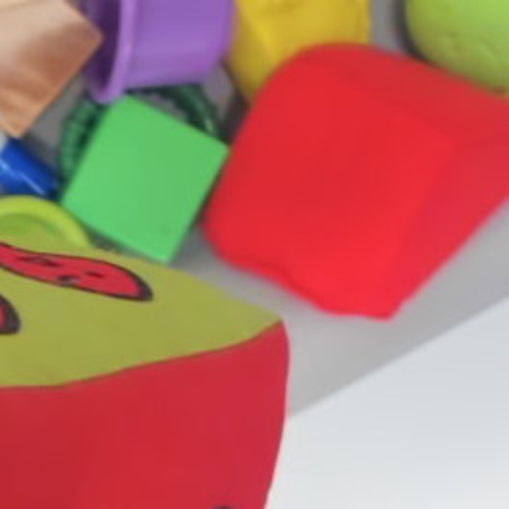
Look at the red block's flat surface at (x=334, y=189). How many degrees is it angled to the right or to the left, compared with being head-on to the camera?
28° left
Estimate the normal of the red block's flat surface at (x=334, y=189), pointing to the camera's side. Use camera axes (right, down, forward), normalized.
[-0.53, 0.01, -0.85]
